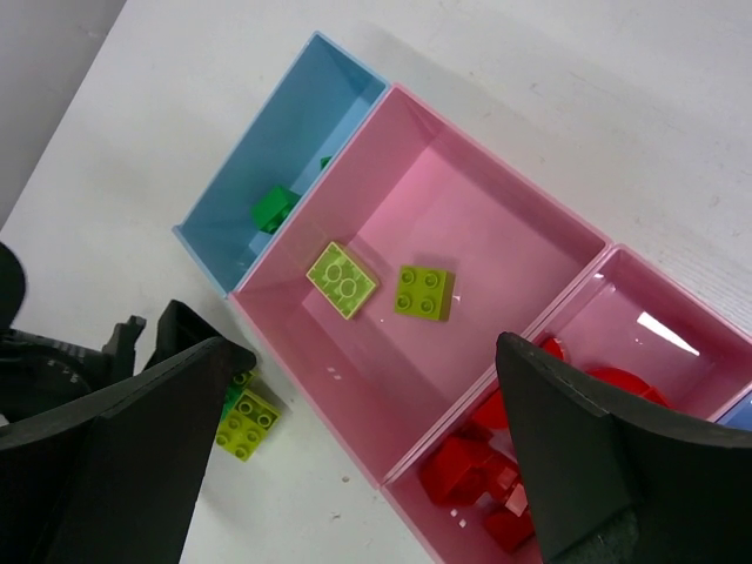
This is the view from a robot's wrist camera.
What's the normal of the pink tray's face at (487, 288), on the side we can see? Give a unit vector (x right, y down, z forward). [-0.44, -0.11, -0.89]
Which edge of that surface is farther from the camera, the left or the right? the left edge
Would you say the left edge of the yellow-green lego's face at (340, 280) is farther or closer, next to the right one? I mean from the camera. farther
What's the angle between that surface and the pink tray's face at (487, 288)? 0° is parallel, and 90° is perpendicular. 4 degrees
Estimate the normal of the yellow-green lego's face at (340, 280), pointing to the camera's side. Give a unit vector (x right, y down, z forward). [-0.38, -0.09, -0.92]
